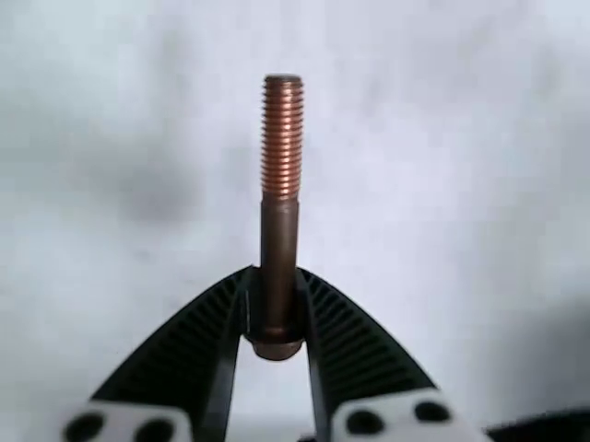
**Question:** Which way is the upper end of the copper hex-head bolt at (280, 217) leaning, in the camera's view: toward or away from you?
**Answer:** toward me

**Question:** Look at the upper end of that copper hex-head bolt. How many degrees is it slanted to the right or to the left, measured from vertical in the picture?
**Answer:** to the right by 1°

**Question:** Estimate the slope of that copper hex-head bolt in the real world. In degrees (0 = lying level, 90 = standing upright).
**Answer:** 12°

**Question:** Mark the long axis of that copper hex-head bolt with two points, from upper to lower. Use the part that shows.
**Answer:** (284, 74) and (277, 359)

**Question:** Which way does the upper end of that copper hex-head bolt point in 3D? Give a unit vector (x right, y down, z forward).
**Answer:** (0.03, -0.94, -0.34)

